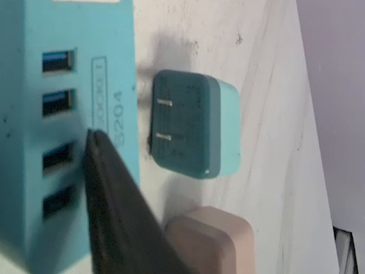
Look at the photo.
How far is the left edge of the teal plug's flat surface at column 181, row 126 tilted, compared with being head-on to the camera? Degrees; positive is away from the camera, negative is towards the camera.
21
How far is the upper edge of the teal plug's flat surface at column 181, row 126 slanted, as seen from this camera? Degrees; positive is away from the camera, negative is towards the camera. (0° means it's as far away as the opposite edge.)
-3
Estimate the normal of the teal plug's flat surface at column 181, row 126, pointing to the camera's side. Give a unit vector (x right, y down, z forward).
[-0.36, 0.07, -0.93]
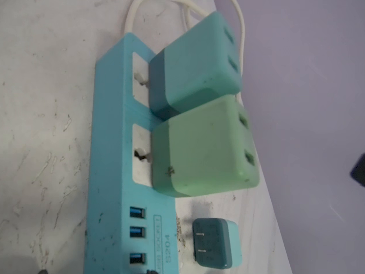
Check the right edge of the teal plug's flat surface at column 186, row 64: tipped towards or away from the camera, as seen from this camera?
Towards the camera
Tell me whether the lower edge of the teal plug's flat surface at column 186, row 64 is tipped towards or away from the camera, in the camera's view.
Towards the camera
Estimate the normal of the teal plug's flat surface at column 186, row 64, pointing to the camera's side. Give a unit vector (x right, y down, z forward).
[-0.47, -0.32, -0.82]
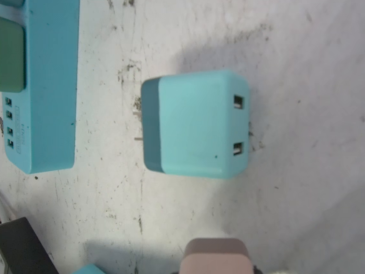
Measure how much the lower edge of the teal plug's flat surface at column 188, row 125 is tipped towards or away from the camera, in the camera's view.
Away from the camera by 1°
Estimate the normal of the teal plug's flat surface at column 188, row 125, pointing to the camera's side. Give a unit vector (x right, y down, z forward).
[-0.58, 0.06, -0.81]
